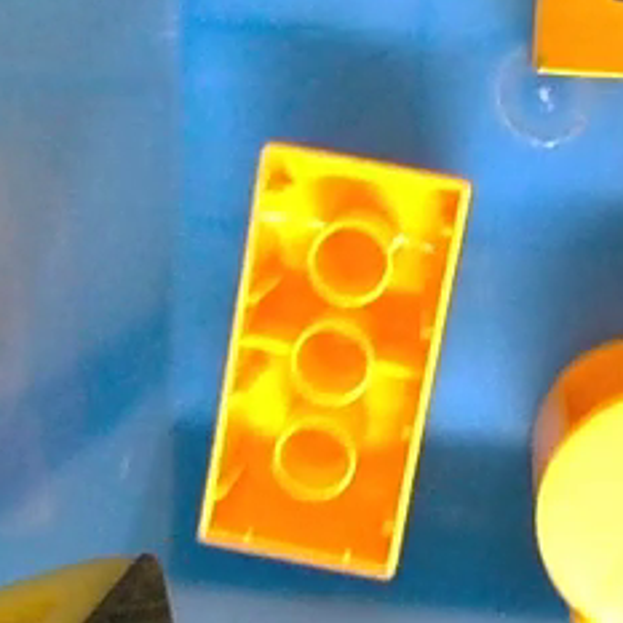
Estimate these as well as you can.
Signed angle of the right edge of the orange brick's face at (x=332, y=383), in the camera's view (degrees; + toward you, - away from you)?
8
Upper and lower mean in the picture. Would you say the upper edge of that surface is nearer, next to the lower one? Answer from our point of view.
yes
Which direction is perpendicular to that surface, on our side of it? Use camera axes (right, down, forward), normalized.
[-0.15, 0.20, -0.97]
